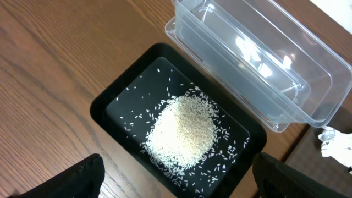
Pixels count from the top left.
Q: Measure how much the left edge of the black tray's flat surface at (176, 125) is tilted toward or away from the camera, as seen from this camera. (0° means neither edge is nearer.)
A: toward by 7 degrees
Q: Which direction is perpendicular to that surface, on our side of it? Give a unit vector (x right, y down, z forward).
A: x=0.11, y=-0.22, z=-0.97
